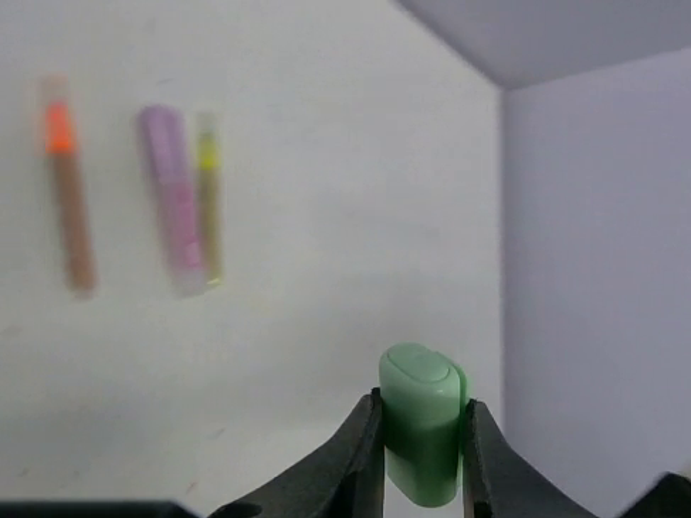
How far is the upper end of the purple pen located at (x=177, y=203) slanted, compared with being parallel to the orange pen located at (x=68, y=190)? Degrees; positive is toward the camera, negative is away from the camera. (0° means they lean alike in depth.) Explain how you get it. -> Ends: upper (x=161, y=105); lower (x=191, y=293)
Axis, lower to upper (right, down, forward): x=-0.08, y=-0.99, z=-0.07
Other ends: upper (x=50, y=76); lower (x=84, y=293)
Other axis, lower to upper: x=-0.09, y=-1.00, z=0.05
Result: 6
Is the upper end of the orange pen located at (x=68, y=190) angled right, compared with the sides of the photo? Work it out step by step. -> Ends: upper (x=50, y=76); lower (x=84, y=293)
Result: no
